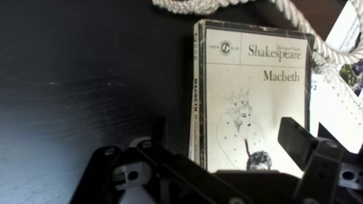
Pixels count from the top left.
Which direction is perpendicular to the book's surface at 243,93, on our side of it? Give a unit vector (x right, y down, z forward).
x=0.31, y=0.03, z=-0.95
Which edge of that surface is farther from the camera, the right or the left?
Right.
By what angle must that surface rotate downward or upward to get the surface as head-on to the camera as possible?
0 deg.
